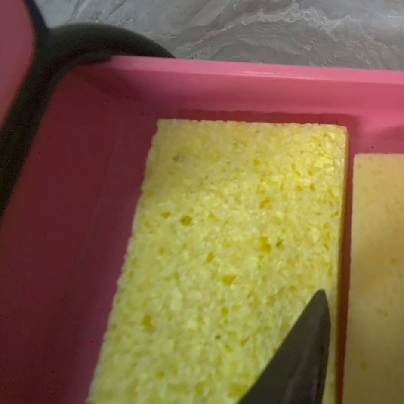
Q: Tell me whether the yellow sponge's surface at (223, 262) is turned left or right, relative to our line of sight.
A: left
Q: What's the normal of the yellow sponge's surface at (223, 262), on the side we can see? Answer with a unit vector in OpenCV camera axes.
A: [-0.51, -0.20, -0.84]
